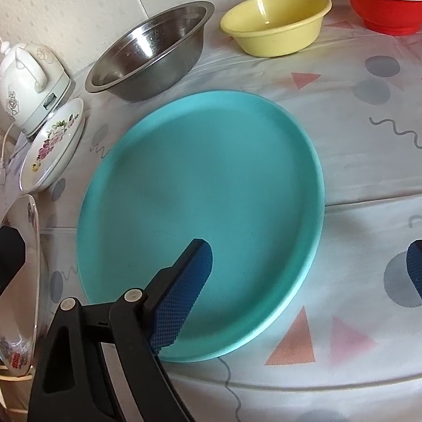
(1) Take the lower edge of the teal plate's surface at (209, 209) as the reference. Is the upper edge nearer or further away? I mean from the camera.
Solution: further away
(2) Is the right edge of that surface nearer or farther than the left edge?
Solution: nearer
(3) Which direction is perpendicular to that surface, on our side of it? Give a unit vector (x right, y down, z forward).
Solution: [-0.44, -0.39, -0.81]
